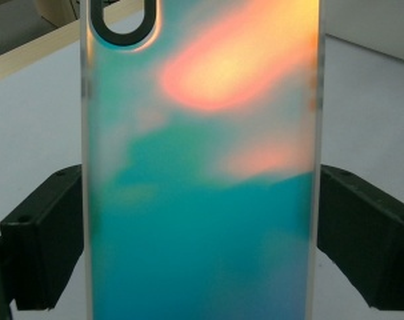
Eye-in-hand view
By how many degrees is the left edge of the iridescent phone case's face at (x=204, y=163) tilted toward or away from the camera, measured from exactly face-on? toward by 7 degrees
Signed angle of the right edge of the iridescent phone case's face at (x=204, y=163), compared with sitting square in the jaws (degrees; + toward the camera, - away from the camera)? -1
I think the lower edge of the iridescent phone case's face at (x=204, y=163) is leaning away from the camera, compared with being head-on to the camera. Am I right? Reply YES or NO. YES
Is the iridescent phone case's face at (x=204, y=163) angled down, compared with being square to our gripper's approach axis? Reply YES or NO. NO
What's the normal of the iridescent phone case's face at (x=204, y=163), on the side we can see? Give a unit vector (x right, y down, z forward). (0.11, 0.13, -0.99)
